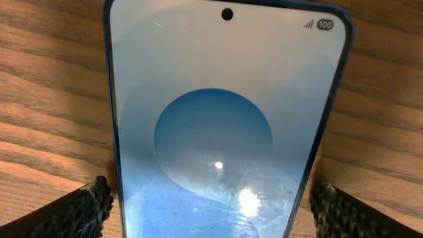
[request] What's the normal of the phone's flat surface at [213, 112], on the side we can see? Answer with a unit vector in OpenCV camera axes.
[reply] [-0.07, 0.38, -0.92]
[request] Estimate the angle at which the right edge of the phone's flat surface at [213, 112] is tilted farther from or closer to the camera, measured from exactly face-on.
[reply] closer by 3°
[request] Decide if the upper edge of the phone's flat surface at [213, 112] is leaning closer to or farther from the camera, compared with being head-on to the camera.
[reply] closer
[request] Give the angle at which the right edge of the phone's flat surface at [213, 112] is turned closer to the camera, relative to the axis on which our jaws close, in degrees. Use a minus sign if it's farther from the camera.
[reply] 3
